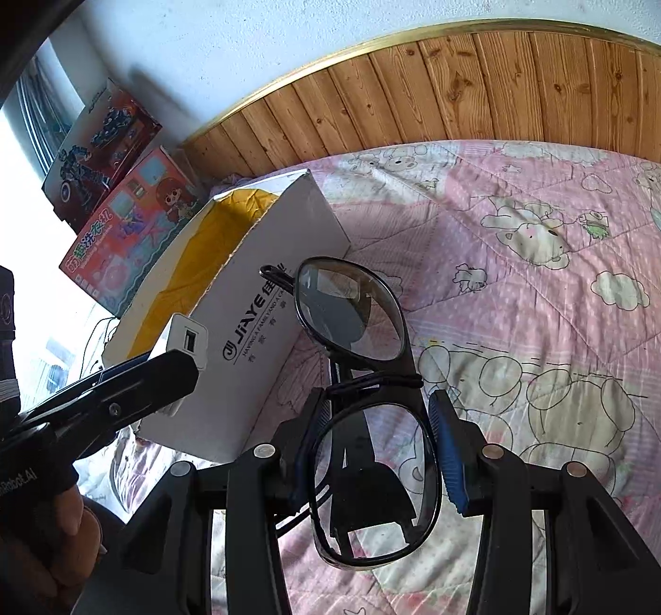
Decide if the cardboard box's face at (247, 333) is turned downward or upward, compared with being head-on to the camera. down
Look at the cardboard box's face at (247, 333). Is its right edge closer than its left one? no
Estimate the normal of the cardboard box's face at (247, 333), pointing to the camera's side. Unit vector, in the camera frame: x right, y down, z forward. [0.79, 0.15, -0.60]
